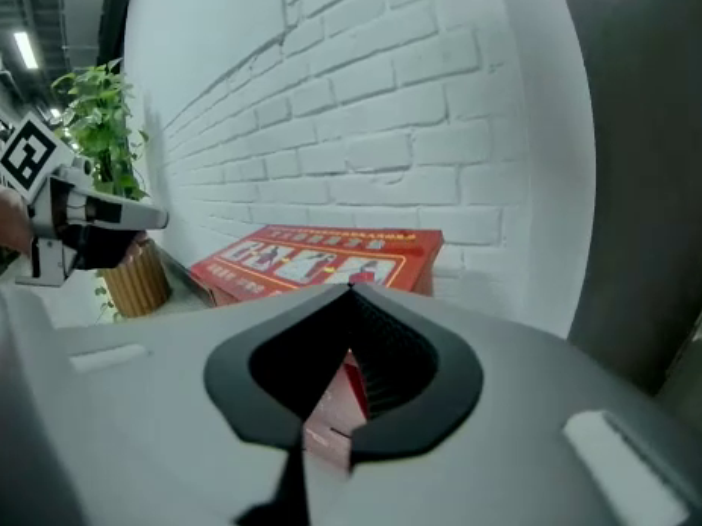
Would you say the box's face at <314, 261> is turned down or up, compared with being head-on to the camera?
up
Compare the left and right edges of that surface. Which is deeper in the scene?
the left edge
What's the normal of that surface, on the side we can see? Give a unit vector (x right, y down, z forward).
x=-0.24, y=-0.83, z=-0.51
